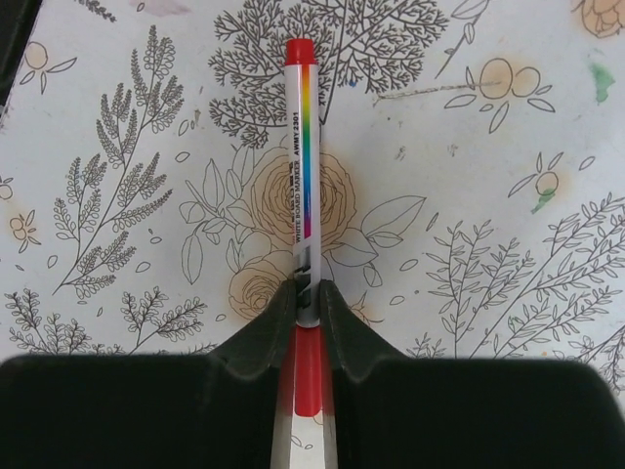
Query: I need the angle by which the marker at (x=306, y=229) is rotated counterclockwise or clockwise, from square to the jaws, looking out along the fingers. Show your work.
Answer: Ends: upper (x=301, y=38); lower (x=310, y=415)
Axis, lower to upper (right, down, forward): x=-0.02, y=-0.96, z=-0.27
Fingers: x=0.01, y=-0.76, z=0.65
Result: 1° counterclockwise.
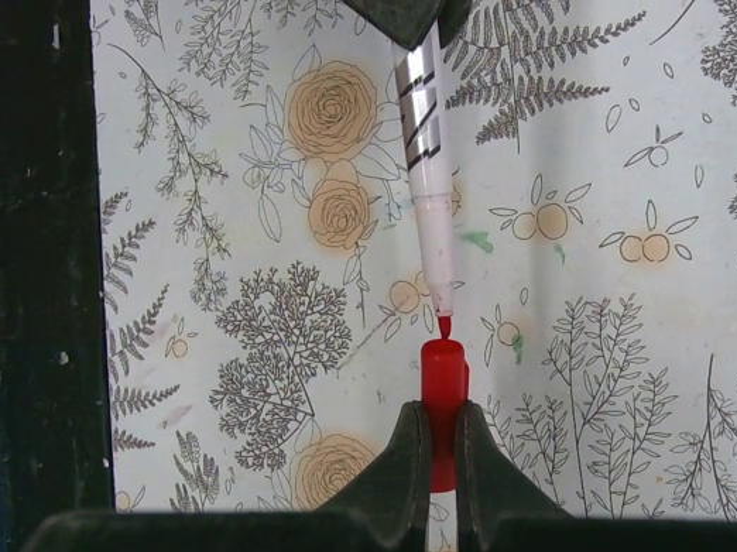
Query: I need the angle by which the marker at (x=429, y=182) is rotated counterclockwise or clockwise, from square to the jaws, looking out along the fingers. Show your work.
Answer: Ends: upper (x=411, y=28); lower (x=446, y=317)
Axis, lower to upper (right, down, forward): x=-0.16, y=-0.96, z=-0.25
Fingers: x=0.11, y=-0.68, z=0.72
Result: 7° counterclockwise.
